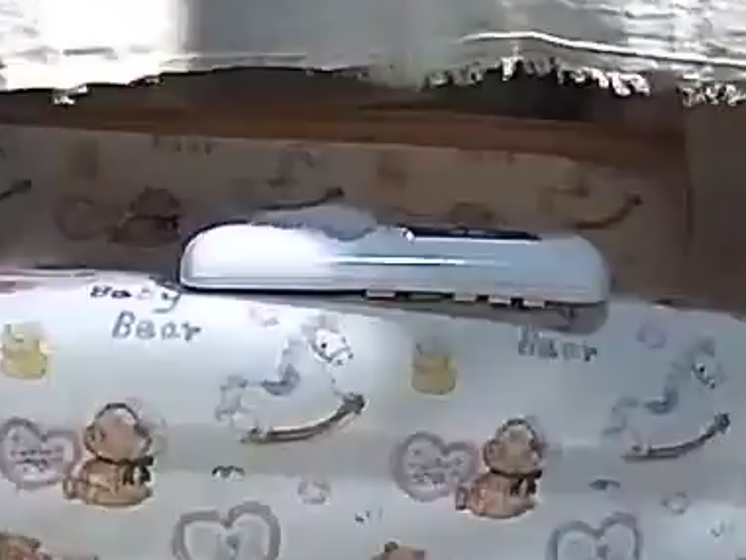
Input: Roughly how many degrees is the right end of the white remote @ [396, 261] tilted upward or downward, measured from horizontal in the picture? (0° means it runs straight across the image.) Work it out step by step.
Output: Ends: right [609, 274]; left [181, 254]
Result: down by 3 degrees
